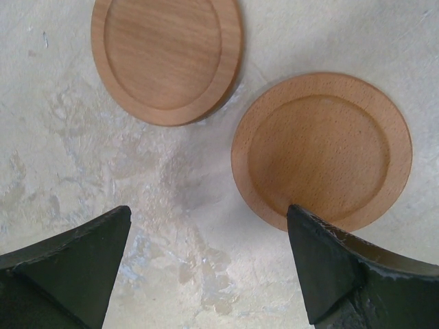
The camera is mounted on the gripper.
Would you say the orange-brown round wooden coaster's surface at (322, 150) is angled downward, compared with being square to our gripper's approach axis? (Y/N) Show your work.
Normal (right, down, forward): x=-0.28, y=0.29, z=-0.92
Fingers: x=0.00, y=-0.73, z=0.68
Result: N

